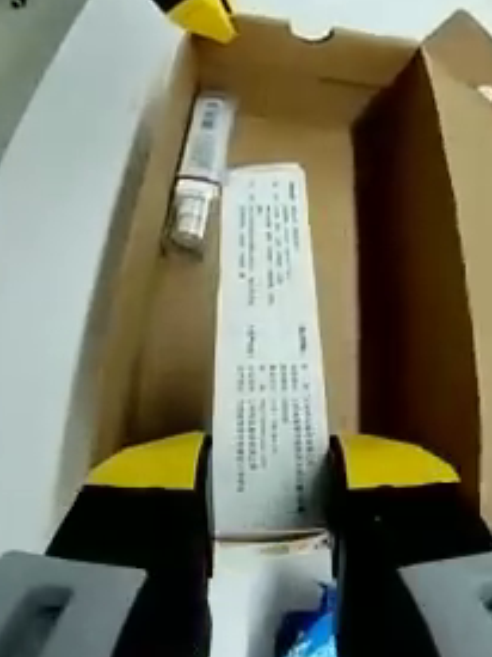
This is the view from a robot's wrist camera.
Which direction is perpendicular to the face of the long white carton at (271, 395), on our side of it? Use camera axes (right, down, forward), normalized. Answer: [-0.03, -0.44, -0.90]
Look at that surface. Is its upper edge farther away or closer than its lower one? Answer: farther away
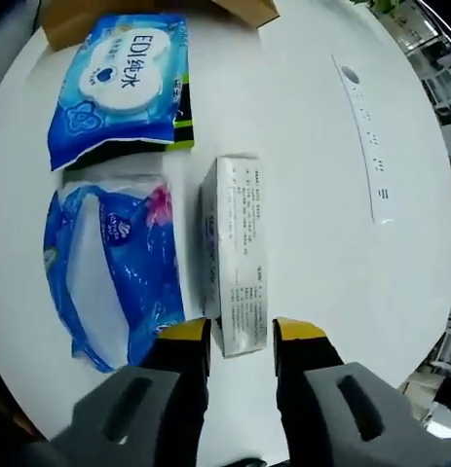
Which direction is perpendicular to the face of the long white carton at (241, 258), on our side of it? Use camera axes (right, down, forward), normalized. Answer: [0.23, -0.01, -0.97]
